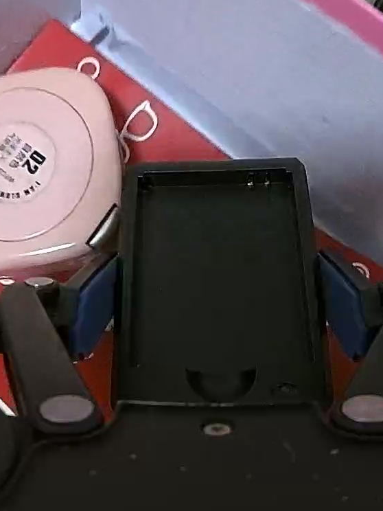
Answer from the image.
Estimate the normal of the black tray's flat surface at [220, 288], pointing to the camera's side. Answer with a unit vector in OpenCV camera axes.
(-0.06, -0.49, -0.87)
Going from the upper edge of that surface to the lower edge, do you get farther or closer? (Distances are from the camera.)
Closer
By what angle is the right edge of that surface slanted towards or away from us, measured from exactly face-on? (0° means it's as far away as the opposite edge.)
1 degree towards us
